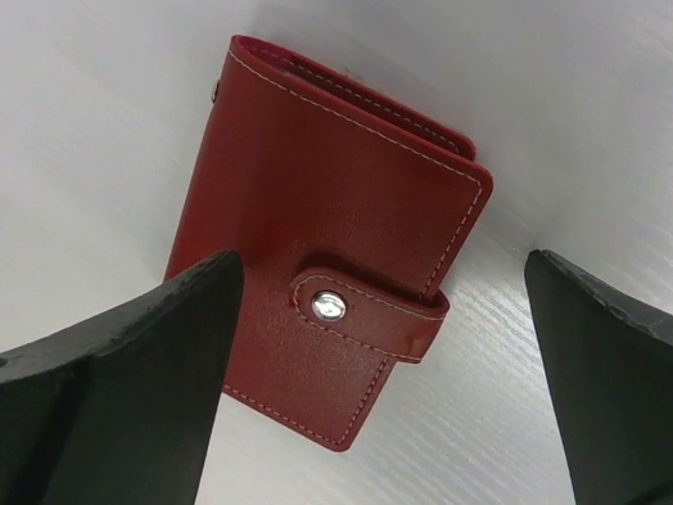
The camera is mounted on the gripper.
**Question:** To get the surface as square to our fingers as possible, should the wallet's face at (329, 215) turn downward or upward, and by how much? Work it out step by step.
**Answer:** Normal (right, down, forward): x=-0.30, y=0.41, z=-0.86
Fingers: x=0.05, y=-0.83, z=0.55
Result: turn it 31 degrees down

